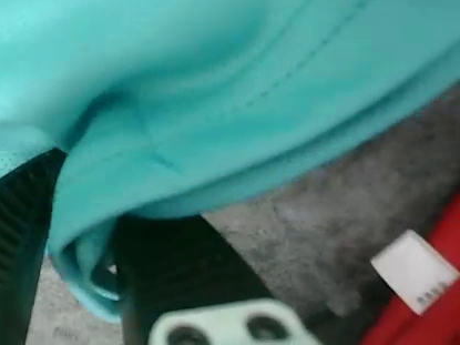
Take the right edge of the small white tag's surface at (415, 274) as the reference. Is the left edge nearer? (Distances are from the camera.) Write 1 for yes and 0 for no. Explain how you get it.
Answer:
Normal (right, down, forward): (-0.62, 0.09, -0.78)
Result: 0
